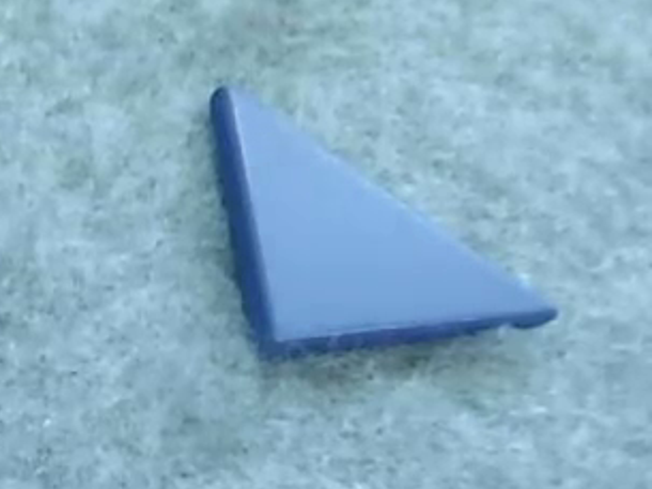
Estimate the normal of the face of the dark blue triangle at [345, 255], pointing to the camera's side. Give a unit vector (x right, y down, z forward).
x=0.33, y=-0.37, z=-0.87
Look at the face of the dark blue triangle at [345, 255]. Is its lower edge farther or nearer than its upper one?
Nearer.
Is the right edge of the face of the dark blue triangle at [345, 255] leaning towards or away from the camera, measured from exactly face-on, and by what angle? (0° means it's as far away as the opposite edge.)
Away from the camera by 22 degrees.
